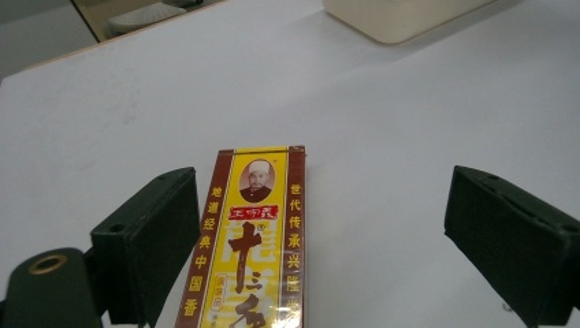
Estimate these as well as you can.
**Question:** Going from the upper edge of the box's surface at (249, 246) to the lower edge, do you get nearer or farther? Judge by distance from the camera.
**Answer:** nearer

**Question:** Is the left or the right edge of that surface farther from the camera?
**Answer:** left

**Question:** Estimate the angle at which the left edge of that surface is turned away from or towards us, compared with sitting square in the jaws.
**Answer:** away by 6 deg

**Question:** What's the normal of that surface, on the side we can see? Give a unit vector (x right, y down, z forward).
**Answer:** (-0.10, -0.64, -0.76)

